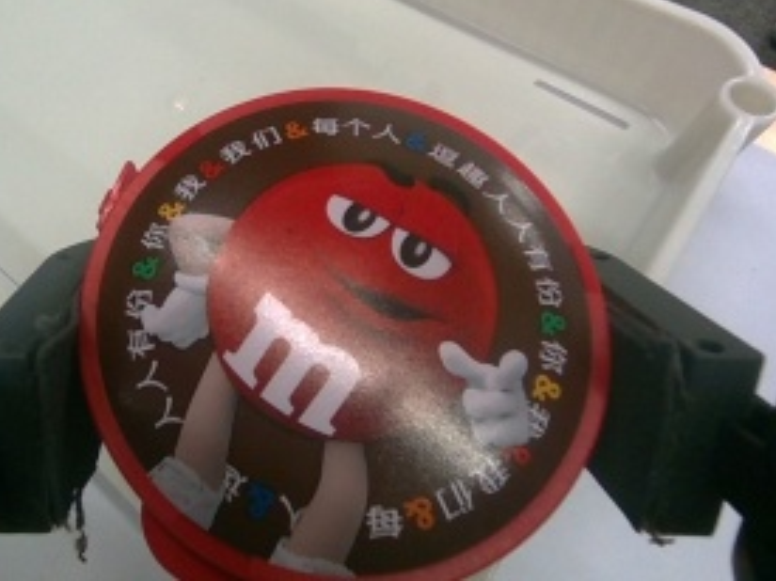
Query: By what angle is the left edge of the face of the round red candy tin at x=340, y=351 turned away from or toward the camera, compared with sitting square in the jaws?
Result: Away by 1 deg.
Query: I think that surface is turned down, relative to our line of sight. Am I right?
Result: No.
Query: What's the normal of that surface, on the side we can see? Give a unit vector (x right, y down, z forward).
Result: x=0.16, y=-0.29, z=-0.94
